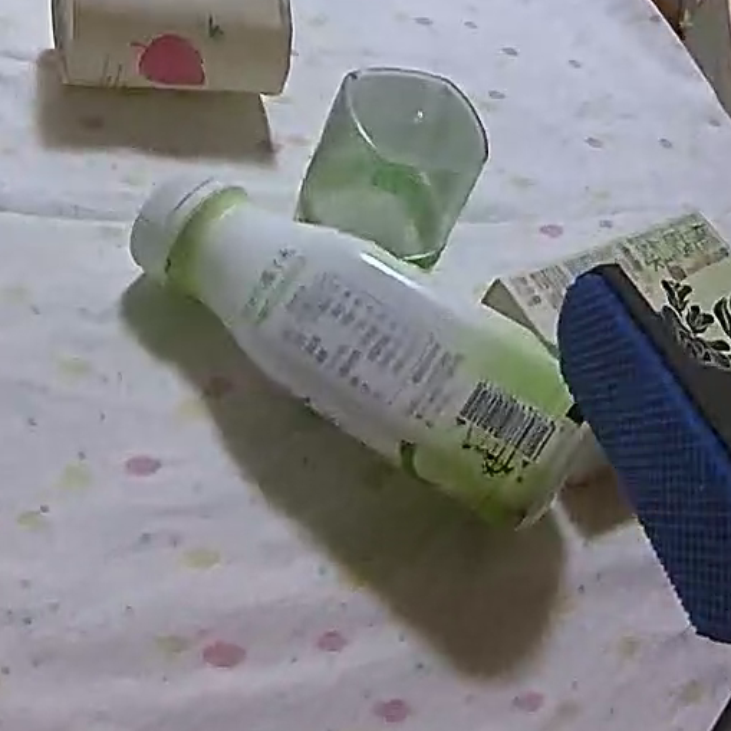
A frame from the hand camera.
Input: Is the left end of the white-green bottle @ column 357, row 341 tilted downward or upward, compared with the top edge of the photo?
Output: Upward
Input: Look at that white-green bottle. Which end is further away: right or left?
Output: The left end
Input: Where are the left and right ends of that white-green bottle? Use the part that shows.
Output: column 144, row 202 and column 573, row 470
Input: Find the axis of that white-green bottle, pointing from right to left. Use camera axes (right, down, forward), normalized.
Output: x=-0.80, y=-0.52, z=0.29
